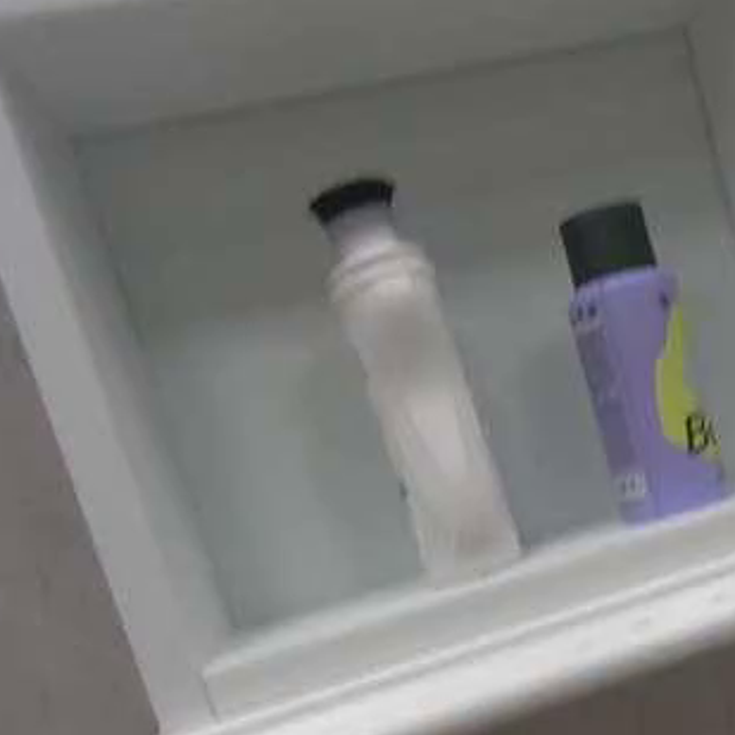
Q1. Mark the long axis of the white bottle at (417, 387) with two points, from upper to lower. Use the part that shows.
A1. (350, 182) and (478, 575)

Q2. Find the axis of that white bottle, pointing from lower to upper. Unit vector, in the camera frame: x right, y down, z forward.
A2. x=-0.29, y=-0.95, z=0.12

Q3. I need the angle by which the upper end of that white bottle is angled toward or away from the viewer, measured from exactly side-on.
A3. away from the viewer by 5°

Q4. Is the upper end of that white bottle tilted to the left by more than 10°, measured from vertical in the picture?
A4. yes

